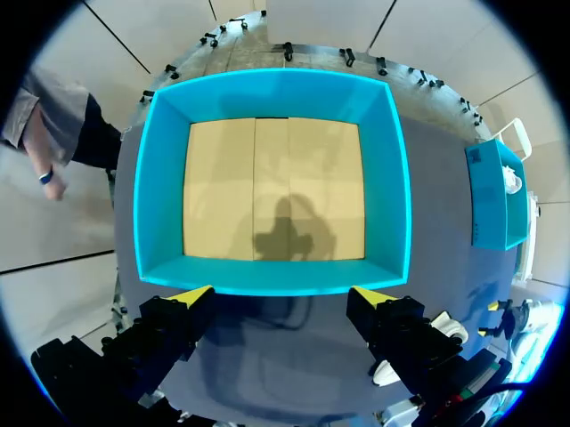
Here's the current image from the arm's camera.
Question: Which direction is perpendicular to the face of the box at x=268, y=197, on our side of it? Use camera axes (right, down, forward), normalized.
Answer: x=0.02, y=-0.01, z=-1.00

